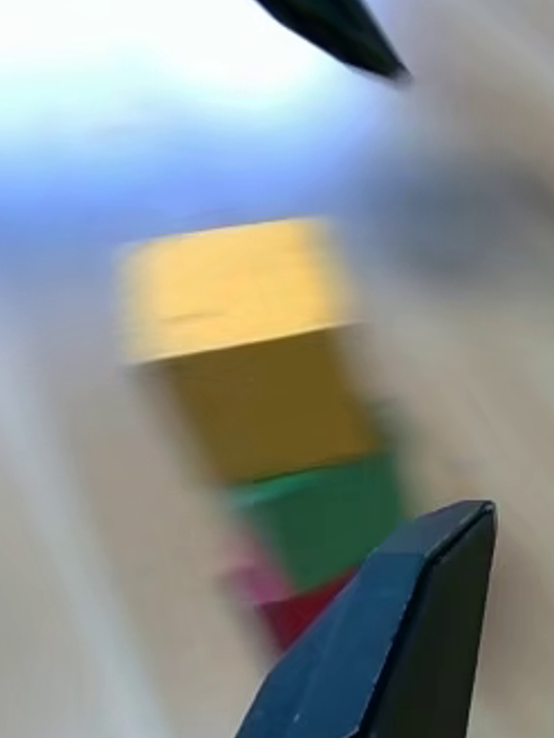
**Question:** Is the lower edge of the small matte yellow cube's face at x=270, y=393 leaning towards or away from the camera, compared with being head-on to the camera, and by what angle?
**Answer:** away from the camera by 38°

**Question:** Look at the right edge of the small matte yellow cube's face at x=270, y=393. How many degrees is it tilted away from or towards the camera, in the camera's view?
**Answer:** away from the camera by 7°

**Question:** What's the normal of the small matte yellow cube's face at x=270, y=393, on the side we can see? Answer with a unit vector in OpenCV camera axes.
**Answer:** [0.09, 0.60, -0.80]

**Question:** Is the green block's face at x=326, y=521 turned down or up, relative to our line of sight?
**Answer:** down

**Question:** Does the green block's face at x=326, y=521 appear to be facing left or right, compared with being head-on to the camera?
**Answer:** right

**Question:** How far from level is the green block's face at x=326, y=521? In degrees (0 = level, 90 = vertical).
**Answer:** 87°

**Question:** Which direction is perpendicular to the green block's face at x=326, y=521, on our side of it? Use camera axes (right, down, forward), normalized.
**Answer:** [0.37, 0.52, -0.77]

